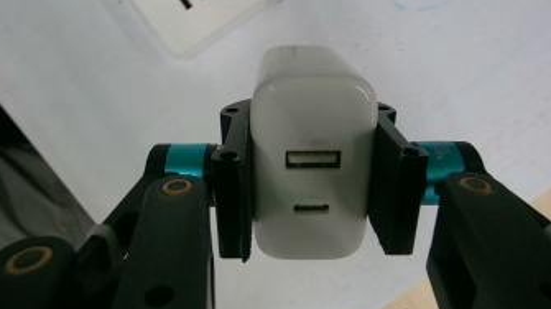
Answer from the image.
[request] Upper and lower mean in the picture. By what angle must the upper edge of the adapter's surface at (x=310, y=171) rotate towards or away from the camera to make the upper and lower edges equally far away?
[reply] turn it away from the camera by 24°
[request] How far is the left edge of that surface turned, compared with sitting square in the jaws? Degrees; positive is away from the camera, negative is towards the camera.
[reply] 0
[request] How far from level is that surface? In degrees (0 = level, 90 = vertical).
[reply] 13°
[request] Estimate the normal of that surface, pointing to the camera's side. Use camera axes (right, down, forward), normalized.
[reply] (0.03, 0.37, -0.93)
